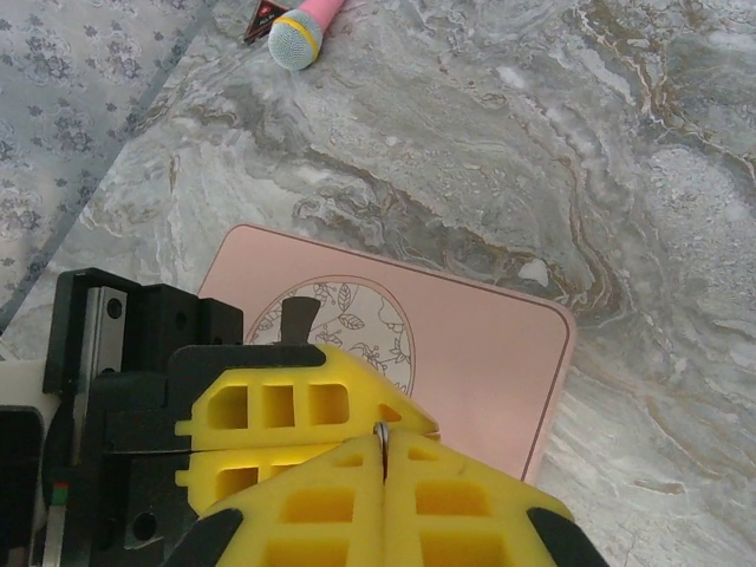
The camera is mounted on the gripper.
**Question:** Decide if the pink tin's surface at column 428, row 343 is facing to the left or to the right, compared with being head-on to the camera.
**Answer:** left

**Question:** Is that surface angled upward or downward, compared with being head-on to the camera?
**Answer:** up

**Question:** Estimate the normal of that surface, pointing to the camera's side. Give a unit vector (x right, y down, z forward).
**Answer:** (-0.37, -0.33, -0.87)

